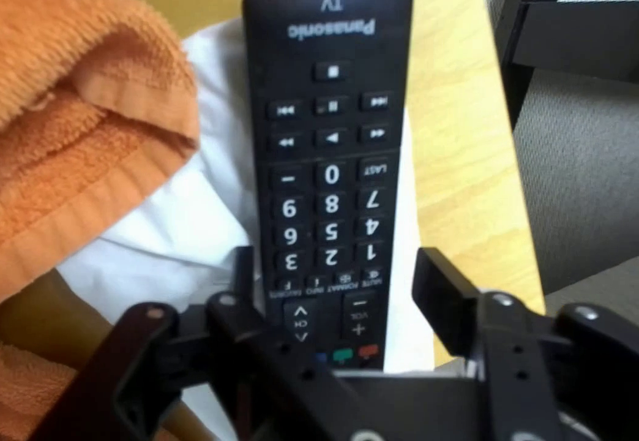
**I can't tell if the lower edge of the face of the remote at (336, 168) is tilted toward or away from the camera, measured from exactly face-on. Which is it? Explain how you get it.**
Normal (right, down, forward): x=0.24, y=0.40, z=-0.88
Result: Away from the camera

